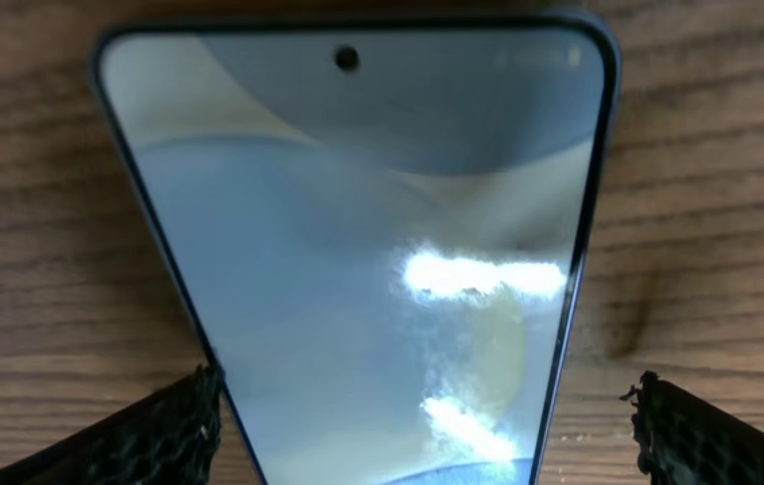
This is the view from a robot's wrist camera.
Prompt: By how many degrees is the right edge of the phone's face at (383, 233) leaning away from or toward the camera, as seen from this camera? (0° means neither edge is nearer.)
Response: toward the camera by 8°

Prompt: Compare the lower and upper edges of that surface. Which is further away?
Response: the lower edge

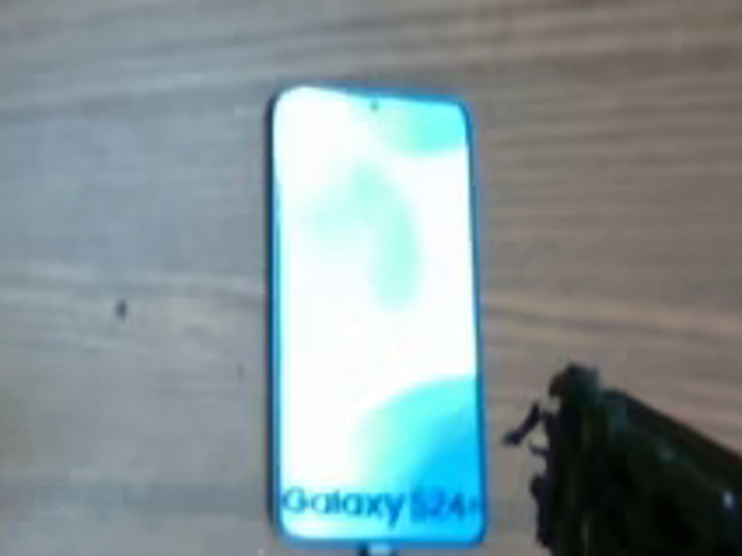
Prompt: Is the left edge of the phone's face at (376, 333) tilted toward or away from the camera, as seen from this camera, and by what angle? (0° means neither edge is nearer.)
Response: toward the camera by 20°

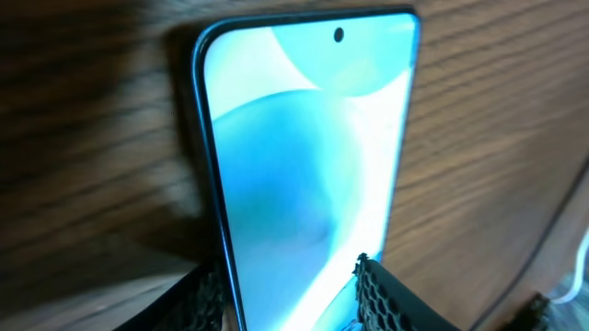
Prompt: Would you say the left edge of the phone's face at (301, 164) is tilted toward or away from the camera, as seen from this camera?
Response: toward the camera

